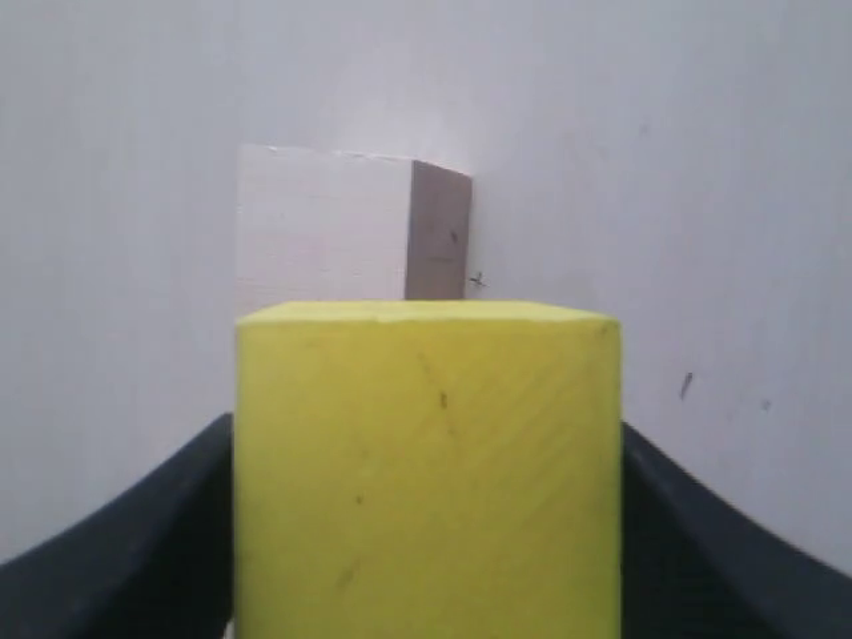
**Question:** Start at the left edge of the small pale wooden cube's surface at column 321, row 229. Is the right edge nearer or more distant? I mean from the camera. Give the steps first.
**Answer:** Normal (right, down, forward): [-0.33, 0.06, -0.94]
Result: nearer

